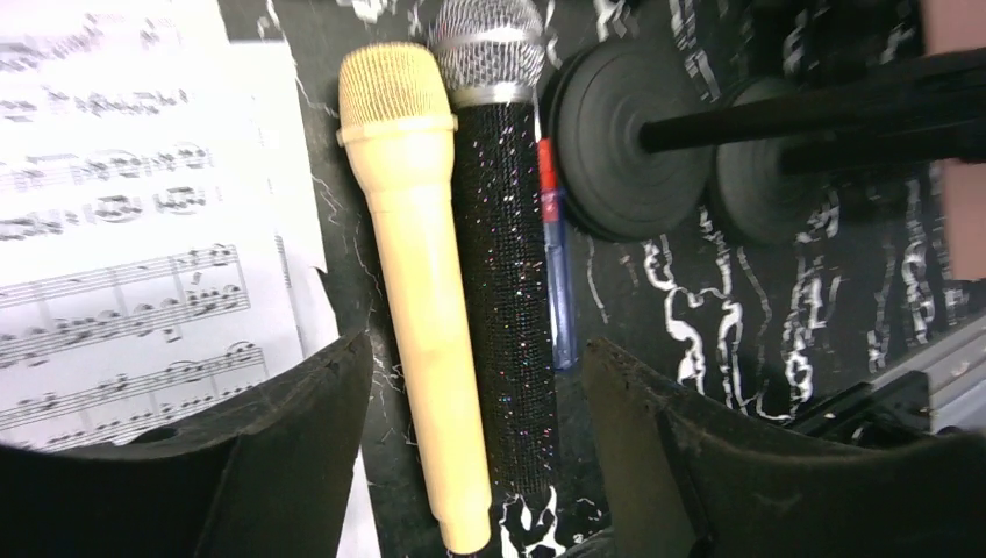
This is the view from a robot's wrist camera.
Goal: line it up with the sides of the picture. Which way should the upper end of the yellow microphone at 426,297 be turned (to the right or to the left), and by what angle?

turn it 10 degrees right

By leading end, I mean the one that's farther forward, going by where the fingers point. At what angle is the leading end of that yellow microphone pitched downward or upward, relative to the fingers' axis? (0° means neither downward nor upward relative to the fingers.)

54 degrees up

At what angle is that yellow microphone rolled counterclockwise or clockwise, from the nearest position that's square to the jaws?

9 degrees CCW

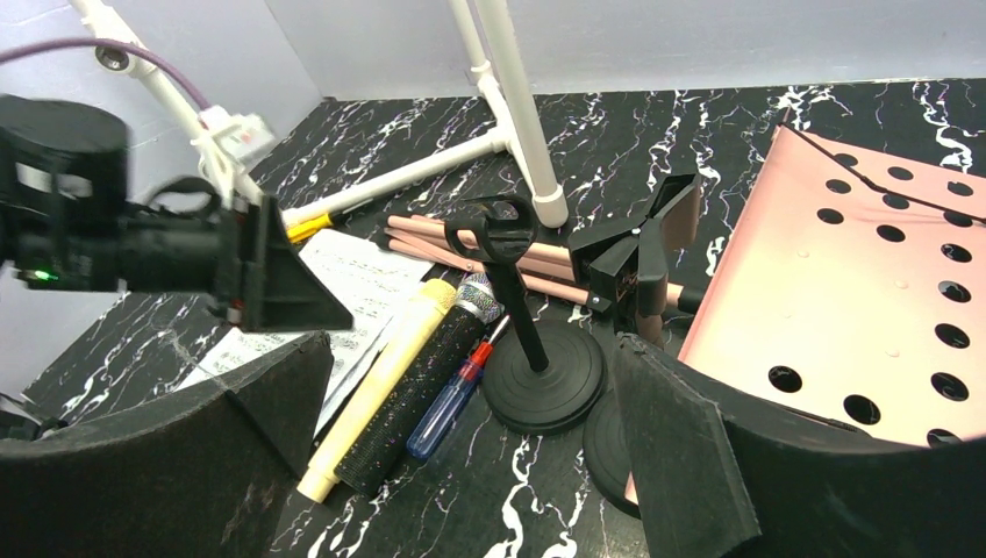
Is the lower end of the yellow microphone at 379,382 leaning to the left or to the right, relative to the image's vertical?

left

